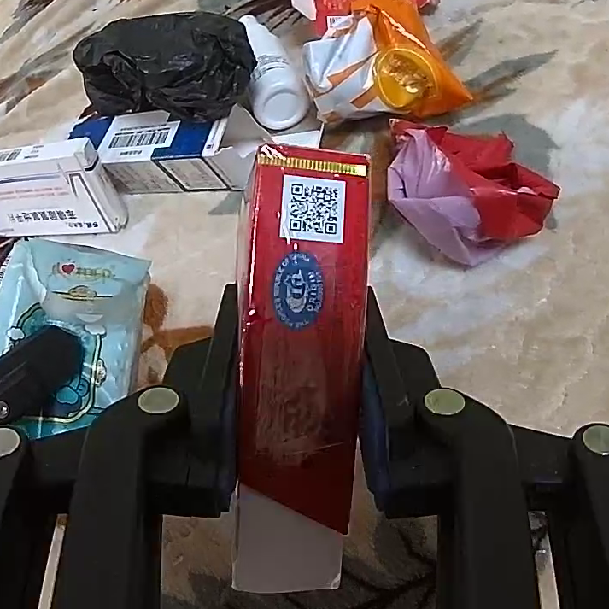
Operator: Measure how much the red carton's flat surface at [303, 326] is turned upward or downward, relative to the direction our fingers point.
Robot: 26 degrees upward
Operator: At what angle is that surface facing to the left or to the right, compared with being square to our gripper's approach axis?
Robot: 8 degrees to the right
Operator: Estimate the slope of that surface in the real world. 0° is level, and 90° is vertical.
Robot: 41 degrees
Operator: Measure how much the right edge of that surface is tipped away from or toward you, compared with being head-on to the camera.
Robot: 9 degrees away from me
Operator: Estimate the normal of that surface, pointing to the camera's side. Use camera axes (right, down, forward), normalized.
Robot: [0.15, 0.07, -0.99]
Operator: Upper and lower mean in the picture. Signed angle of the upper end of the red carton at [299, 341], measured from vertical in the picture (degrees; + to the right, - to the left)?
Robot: 2
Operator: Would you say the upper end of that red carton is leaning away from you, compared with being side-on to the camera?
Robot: no
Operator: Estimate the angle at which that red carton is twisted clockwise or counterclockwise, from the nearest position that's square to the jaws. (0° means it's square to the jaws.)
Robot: 1 degree clockwise
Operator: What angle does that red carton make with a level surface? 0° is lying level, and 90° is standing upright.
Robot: 29 degrees
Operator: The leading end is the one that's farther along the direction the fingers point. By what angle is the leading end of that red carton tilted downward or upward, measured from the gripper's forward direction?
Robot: 64 degrees upward
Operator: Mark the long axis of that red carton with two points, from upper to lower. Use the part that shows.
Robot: [304, 145] and [294, 535]
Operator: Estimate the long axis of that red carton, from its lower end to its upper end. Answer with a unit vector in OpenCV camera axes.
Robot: [0.02, -1.00, -0.08]
